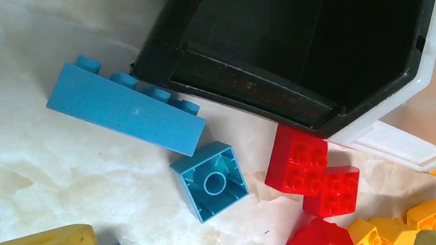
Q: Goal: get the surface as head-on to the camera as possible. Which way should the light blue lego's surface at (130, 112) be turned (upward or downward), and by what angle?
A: turn it up by 4°
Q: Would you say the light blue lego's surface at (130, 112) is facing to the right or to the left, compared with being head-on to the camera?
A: right
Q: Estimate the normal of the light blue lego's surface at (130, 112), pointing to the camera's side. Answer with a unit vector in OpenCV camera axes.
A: (0.42, 0.10, -0.90)
